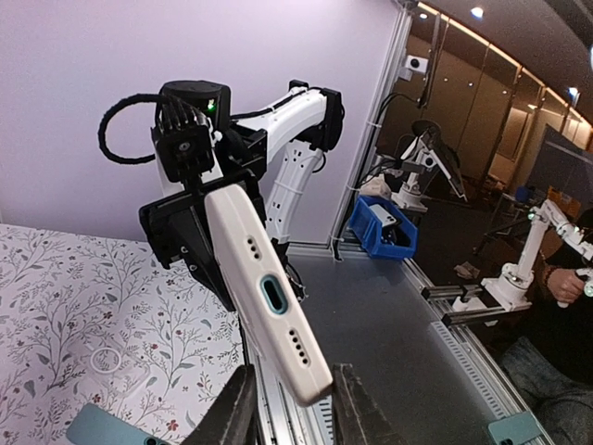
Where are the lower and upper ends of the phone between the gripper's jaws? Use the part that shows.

x=321, y=399 and x=218, y=189

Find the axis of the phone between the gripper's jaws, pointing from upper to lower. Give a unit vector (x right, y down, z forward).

[0.44, 0.88, -0.17]

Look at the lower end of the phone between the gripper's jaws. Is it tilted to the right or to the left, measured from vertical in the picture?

Right.

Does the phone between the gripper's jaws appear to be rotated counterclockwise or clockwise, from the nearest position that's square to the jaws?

CCW.

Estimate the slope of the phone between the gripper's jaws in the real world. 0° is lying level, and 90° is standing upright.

36°.

